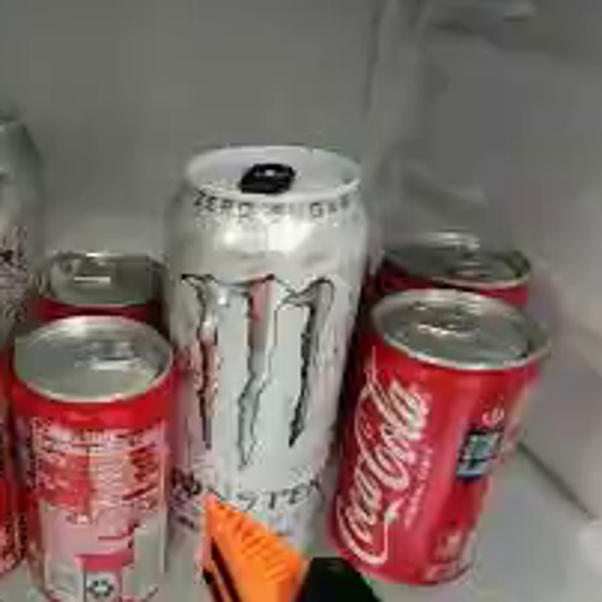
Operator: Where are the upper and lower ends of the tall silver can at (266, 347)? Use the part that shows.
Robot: (286, 147) and (246, 537)
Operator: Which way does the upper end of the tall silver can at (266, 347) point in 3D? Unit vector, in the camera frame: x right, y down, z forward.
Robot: [0.09, -0.93, -0.35]
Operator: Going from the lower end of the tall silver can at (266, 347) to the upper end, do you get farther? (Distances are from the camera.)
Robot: No
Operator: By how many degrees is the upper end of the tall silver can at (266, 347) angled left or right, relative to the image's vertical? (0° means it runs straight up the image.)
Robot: 6 degrees right
